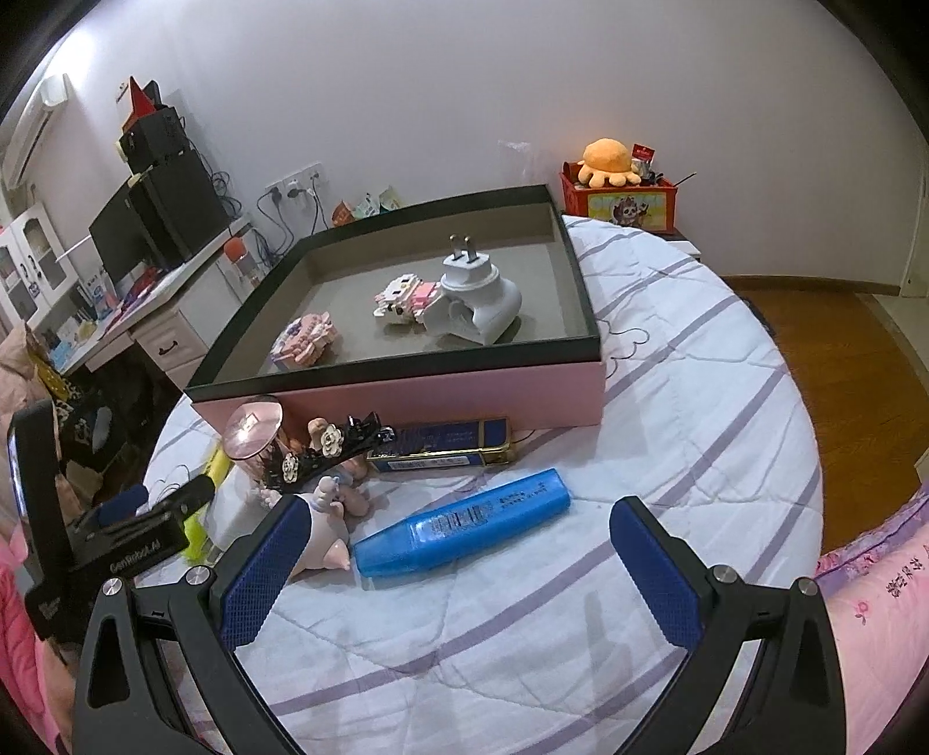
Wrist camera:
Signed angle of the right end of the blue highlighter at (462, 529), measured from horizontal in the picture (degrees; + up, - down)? 22
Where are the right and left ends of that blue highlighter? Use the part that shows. (565, 484) and (357, 566)
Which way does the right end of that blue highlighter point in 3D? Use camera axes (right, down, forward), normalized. [0.92, -0.37, 0.11]
